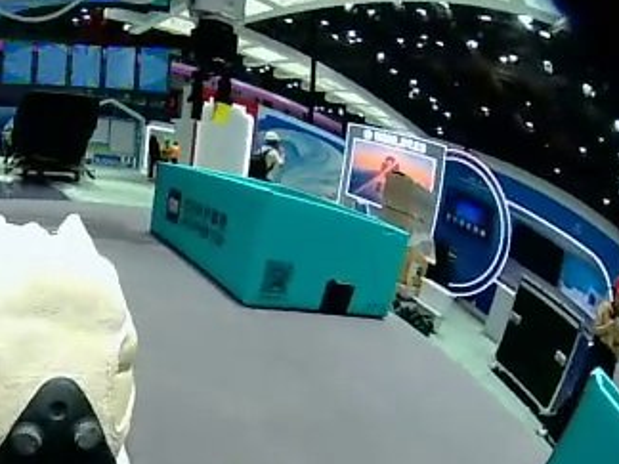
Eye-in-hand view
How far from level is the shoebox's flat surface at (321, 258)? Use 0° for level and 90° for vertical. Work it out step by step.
Normal (right, down, forward): x=0.63, y=0.25, z=-0.73
Up: x=0.25, y=-0.96, z=-0.11
Result: 90 degrees
